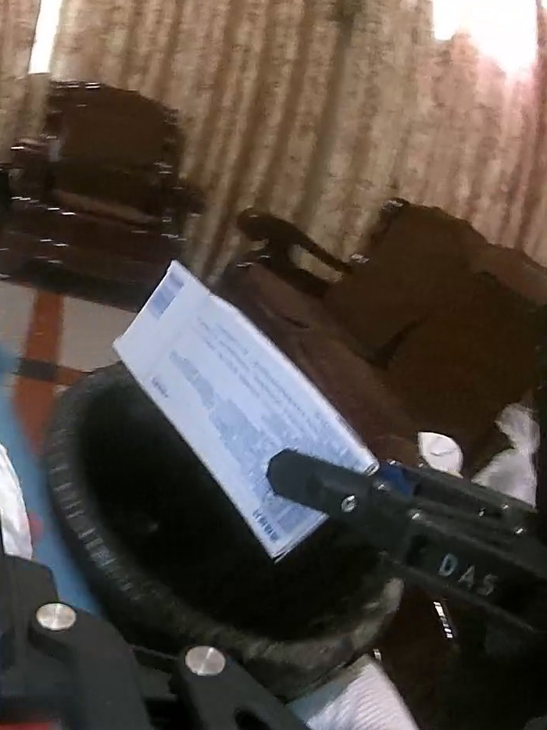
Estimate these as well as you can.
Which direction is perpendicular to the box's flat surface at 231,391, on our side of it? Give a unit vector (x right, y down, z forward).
[-0.19, -0.27, -0.95]

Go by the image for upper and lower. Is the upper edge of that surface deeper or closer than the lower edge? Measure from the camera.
Deeper

